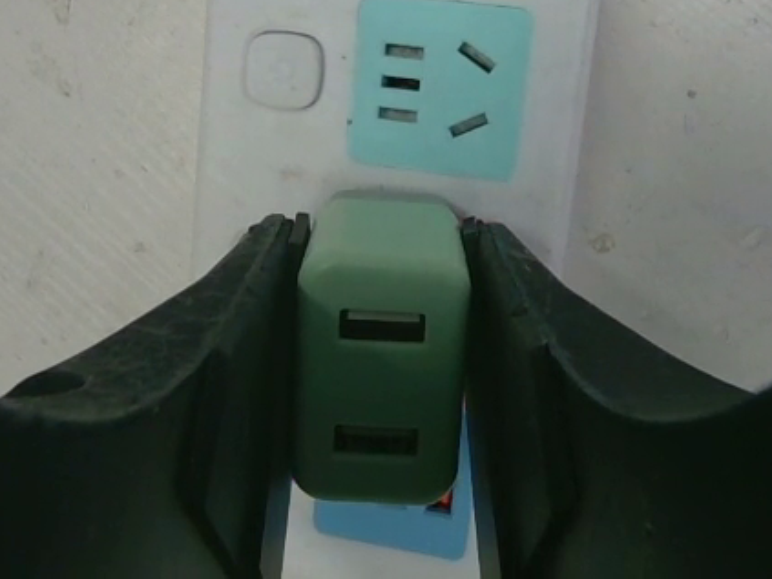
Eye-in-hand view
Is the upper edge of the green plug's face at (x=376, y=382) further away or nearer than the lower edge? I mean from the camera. Nearer.
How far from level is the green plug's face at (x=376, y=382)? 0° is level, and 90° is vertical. 15°.
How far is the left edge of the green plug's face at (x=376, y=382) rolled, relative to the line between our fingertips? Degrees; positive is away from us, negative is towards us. 1
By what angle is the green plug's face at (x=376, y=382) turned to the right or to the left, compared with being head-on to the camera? Left by 2°.
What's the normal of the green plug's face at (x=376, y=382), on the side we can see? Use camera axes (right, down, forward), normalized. [-0.02, 0.31, -0.95]
